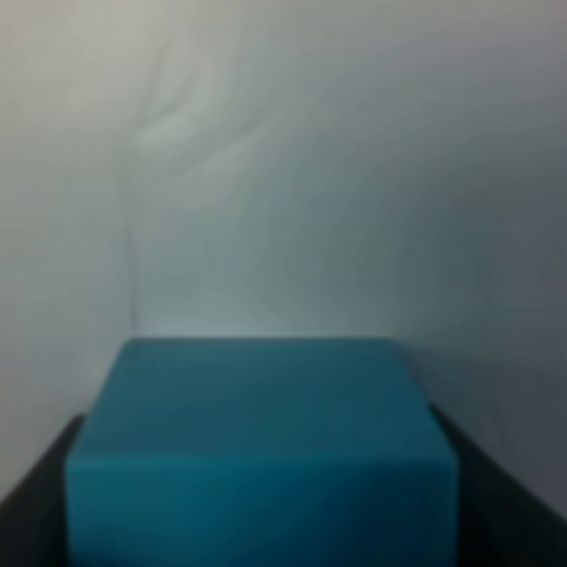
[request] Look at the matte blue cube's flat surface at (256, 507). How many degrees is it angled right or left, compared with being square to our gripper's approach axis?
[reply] left by 1 deg
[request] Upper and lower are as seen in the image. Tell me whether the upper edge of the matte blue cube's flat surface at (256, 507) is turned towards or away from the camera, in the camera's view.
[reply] towards
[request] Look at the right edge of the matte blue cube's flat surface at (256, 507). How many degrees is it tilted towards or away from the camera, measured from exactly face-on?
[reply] away by 3 deg
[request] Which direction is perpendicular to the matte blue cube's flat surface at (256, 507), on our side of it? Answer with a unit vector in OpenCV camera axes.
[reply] [0.09, 0.25, -0.96]
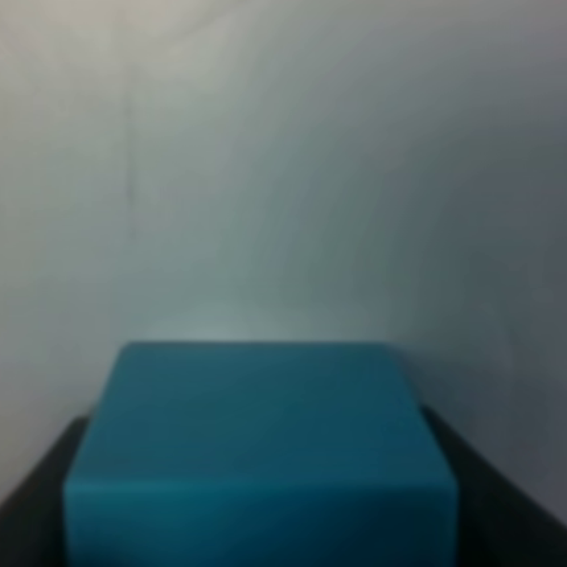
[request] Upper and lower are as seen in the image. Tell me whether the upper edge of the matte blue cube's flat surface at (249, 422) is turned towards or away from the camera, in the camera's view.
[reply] away
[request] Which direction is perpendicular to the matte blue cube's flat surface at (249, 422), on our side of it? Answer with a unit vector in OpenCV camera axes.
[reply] [0.03, -0.91, -0.42]
